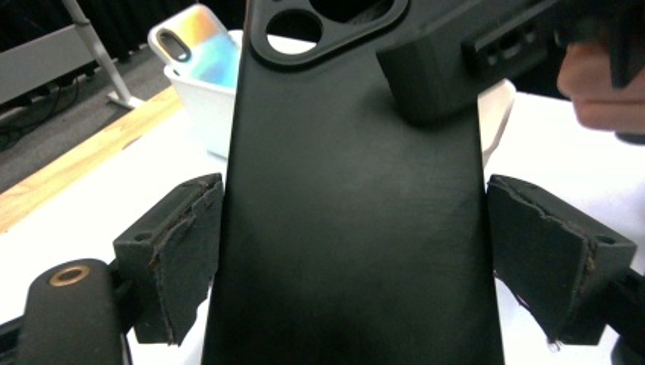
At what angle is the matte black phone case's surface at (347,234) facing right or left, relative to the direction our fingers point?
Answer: 0 deg.
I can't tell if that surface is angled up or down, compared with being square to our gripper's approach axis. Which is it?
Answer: Up.
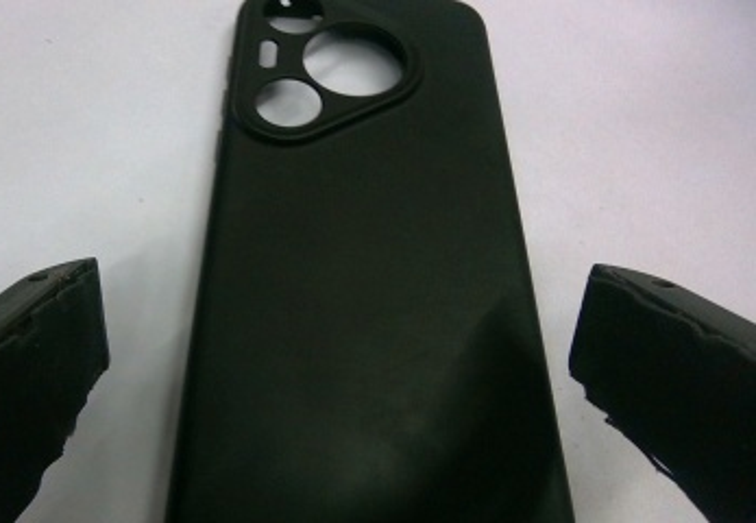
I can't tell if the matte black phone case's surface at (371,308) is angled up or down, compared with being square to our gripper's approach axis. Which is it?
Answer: Up.
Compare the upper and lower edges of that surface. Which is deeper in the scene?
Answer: Upper.
